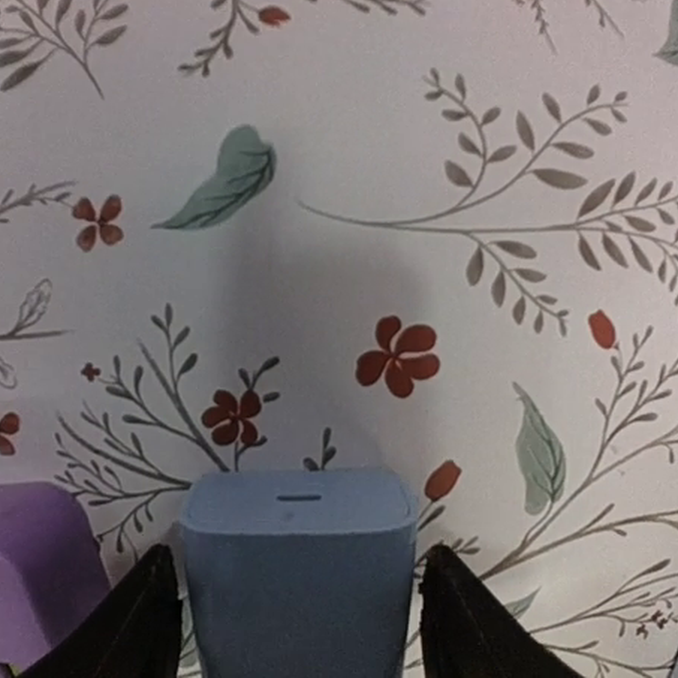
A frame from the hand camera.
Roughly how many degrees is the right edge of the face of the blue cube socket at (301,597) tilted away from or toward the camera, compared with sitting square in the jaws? 1 deg toward
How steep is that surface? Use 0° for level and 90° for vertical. 3 deg
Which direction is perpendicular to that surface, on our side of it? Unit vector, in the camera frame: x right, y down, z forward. x=0.06, y=0.06, z=-1.00
